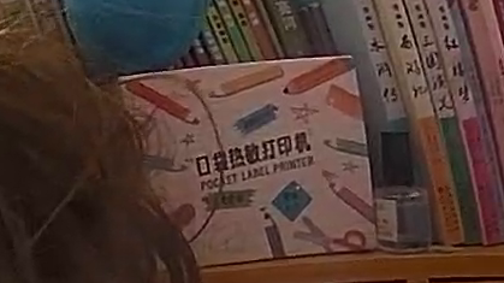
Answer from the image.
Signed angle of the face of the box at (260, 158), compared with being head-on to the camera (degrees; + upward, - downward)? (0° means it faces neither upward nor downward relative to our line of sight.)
0
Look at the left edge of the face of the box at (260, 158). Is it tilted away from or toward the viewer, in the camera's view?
Toward
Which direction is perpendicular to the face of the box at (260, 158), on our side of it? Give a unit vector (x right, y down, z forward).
x=0.21, y=-0.02, z=-0.98
